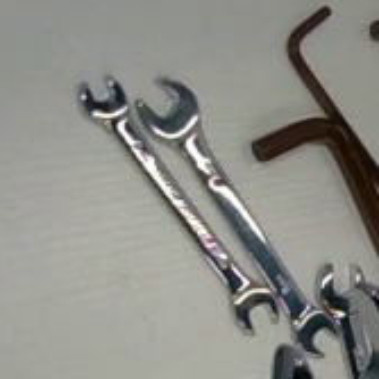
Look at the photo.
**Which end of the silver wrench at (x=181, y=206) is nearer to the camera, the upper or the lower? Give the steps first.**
Ends: upper (x=88, y=80); lower (x=267, y=323)
Axis, lower to upper (right, down, forward): (-0.56, -0.81, -0.15)
Result: the upper end

